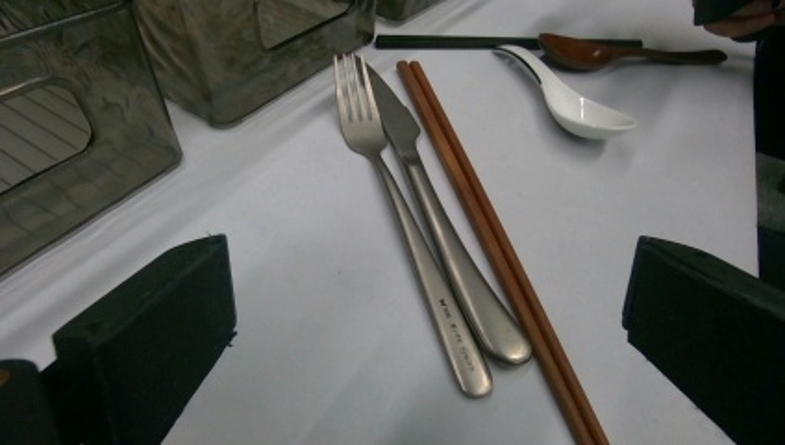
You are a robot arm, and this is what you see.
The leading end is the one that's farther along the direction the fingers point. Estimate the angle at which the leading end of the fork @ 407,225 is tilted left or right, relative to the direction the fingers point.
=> Left by 22 degrees
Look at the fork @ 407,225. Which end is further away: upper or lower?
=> Upper
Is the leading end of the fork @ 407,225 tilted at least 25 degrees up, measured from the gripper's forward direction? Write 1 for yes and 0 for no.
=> 1
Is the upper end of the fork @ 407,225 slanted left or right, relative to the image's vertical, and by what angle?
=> Left by 24 degrees
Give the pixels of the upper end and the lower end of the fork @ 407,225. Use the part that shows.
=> 332,58 and 482,395
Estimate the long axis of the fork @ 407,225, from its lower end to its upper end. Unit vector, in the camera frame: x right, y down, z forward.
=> [-0.31, -0.75, 0.58]
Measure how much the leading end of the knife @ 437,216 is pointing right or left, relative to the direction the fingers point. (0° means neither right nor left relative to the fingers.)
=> Left by 18 degrees
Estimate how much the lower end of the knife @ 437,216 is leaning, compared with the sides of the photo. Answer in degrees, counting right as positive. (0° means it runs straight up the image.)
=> 24
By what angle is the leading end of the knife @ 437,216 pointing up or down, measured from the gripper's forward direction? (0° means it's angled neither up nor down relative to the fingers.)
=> Up by 34 degrees
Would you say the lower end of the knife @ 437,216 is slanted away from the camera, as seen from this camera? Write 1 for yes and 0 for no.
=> 0
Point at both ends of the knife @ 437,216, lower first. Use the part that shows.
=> 505,370 and 370,66
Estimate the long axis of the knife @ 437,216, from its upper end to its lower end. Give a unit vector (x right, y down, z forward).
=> [0.26, 0.75, -0.60]
